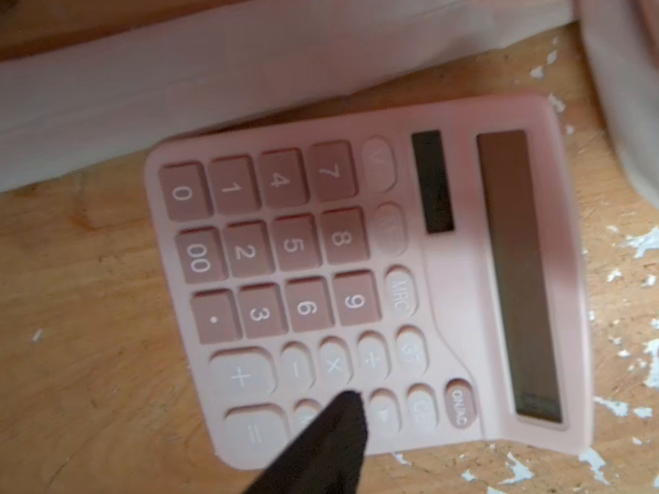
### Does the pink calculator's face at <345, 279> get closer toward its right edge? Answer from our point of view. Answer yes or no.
Yes

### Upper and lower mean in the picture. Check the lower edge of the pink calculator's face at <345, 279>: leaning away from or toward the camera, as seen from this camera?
Away from the camera

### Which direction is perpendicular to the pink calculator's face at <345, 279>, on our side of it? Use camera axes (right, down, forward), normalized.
[-0.40, 0.29, -0.87]

